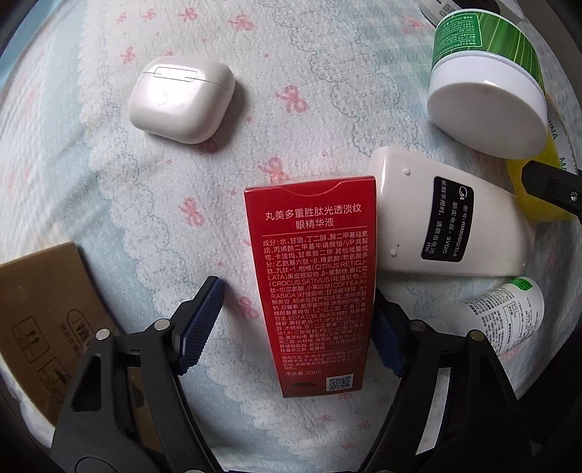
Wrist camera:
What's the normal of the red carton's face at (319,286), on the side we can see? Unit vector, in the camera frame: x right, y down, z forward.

x=-0.06, y=0.25, z=-0.97

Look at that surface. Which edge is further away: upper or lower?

the lower edge

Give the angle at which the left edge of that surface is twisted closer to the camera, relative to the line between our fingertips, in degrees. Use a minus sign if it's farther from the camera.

-5

